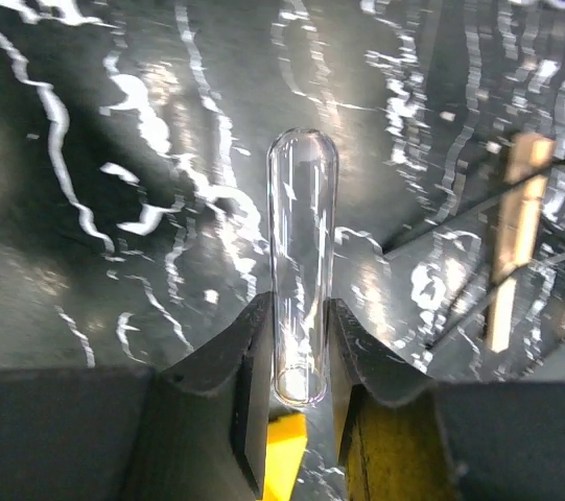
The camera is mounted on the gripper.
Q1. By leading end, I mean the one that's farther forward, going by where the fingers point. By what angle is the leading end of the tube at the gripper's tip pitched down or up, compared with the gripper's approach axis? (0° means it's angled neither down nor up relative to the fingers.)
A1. Up by 69°.

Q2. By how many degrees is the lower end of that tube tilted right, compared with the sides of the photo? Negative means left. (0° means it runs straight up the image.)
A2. -1

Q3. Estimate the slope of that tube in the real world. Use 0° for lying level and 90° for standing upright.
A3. 2°.

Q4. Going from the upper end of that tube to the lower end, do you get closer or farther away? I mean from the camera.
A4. Farther away.

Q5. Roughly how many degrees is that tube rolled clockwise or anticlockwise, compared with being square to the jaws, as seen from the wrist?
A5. Clockwise by 1°.

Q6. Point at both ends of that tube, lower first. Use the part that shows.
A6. (298, 406) and (304, 129)

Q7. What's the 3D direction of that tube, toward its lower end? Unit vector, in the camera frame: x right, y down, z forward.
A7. x=0.00, y=0.88, z=0.47

